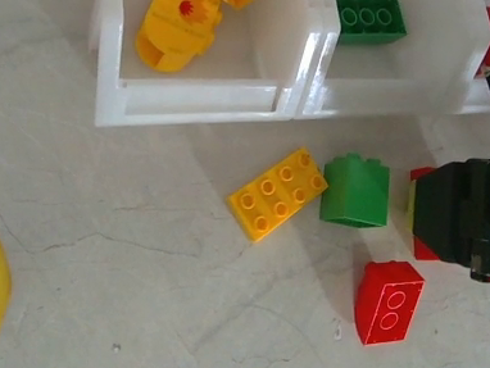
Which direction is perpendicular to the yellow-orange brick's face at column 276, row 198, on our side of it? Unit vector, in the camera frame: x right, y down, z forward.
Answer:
x=0.32, y=-0.12, z=-0.94
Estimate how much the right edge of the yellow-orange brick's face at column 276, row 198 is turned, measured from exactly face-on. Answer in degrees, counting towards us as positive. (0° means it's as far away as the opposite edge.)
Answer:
-22
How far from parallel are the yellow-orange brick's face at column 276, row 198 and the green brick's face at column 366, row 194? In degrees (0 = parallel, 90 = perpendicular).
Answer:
1 deg
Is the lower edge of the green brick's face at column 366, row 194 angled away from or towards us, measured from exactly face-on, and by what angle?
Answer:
towards by 7 deg
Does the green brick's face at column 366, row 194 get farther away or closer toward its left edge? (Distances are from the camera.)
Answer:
closer
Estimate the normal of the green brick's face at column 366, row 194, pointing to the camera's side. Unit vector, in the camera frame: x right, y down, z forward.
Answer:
x=0.34, y=-0.11, z=-0.93
